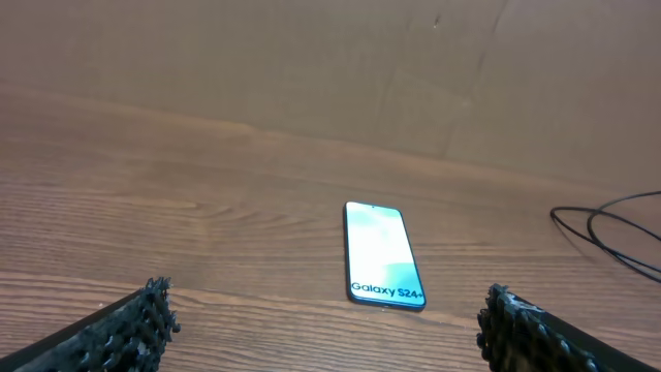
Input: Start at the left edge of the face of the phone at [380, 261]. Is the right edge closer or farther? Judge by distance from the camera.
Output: farther
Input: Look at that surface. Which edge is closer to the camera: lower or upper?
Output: lower
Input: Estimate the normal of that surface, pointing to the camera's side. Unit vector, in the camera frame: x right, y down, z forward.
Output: [0.19, -0.83, -0.52]
